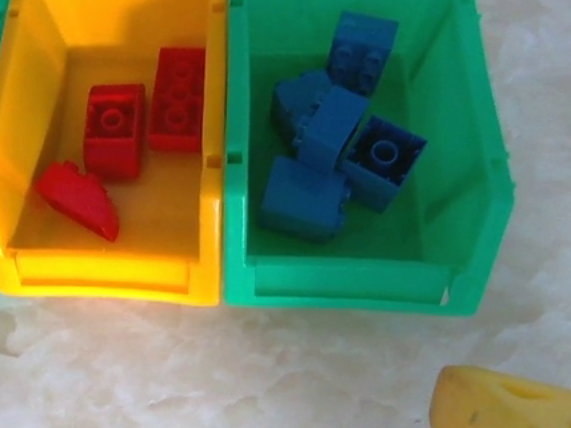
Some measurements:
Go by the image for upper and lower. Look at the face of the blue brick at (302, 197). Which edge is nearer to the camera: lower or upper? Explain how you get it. Normal (right, down, forward): [0.08, -0.30, -0.95]
Result: The lower edge
